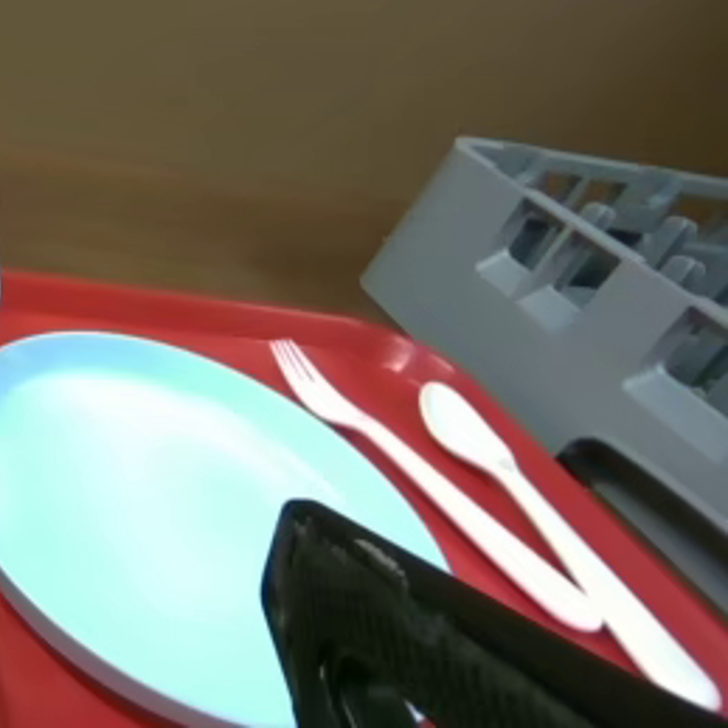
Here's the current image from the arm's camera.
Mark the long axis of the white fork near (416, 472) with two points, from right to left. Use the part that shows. (600, 626) and (269, 348)
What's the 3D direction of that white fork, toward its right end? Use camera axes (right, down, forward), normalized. [0.67, 0.58, -0.47]
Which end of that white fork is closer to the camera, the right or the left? the right end
